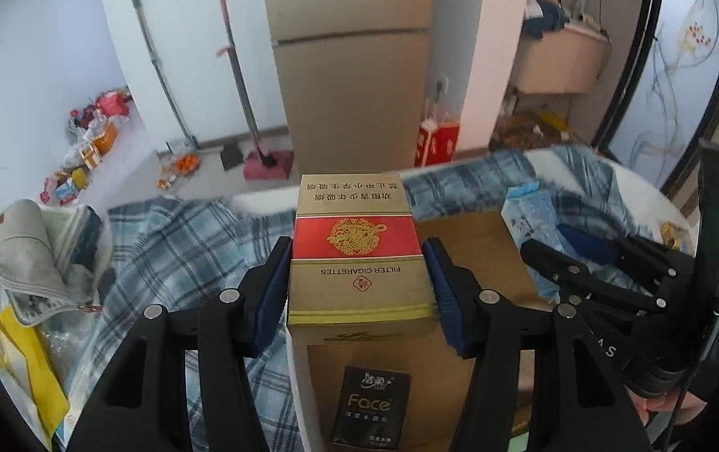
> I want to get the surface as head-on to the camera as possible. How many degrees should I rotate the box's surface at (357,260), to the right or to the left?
Turn it 2 deg to the left
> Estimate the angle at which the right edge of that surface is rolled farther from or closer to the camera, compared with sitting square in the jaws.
2 deg farther from the camera
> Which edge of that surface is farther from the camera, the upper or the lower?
The upper edge
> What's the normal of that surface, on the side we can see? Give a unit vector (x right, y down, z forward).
[0.04, -0.62, -0.79]
